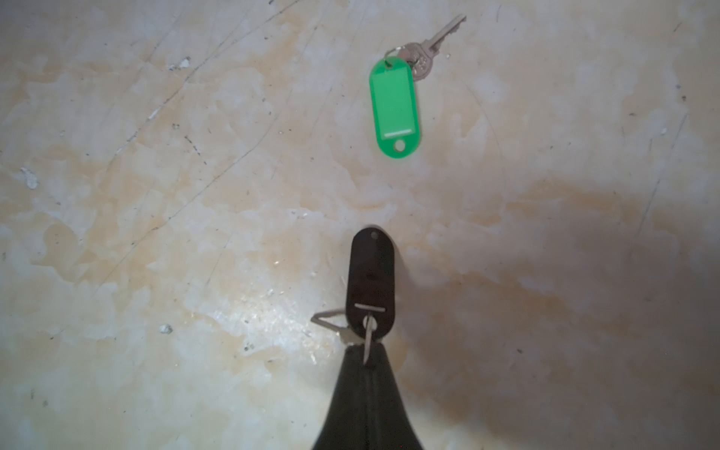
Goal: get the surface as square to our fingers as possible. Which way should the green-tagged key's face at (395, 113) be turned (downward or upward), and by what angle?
Turn it downward by 24 degrees
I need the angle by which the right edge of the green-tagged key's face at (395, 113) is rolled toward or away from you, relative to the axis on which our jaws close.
Toward me by 6 degrees
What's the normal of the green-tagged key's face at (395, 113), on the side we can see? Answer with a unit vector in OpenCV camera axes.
[-0.11, 0.05, -0.99]
